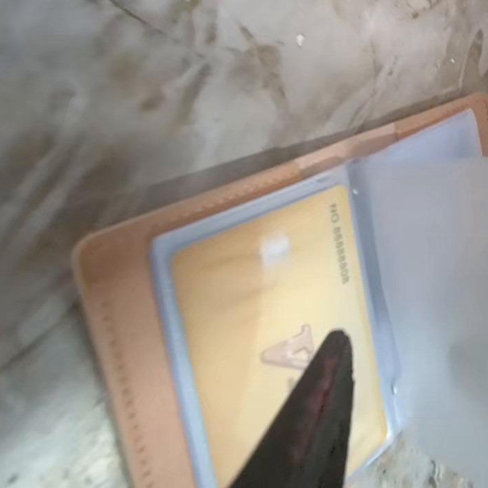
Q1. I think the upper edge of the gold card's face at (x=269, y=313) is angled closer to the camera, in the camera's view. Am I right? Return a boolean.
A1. True

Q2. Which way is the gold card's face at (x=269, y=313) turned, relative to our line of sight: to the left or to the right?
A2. Right

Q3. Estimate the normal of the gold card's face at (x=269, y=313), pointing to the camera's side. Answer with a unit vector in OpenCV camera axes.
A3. [0.42, 0.15, -0.90]

